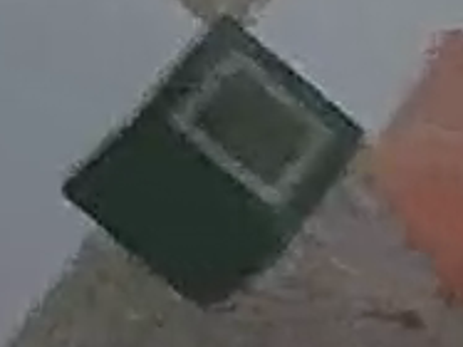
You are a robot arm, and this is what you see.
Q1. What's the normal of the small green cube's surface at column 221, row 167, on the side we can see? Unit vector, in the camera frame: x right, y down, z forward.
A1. (0.12, 0.03, -0.99)

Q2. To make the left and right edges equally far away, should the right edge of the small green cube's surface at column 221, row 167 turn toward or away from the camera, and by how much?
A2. turn it 6 degrees toward the camera

